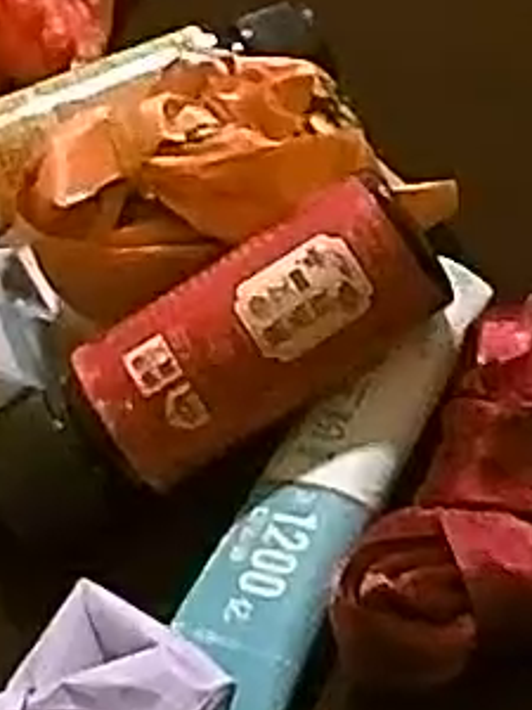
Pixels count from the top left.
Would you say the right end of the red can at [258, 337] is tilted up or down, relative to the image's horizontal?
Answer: up
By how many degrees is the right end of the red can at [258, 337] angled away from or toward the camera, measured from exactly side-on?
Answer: 2° away
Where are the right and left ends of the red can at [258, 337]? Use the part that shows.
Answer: [413, 235] and [102, 439]
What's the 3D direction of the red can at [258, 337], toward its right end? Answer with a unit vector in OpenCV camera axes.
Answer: (0.84, -0.55, 0.03)
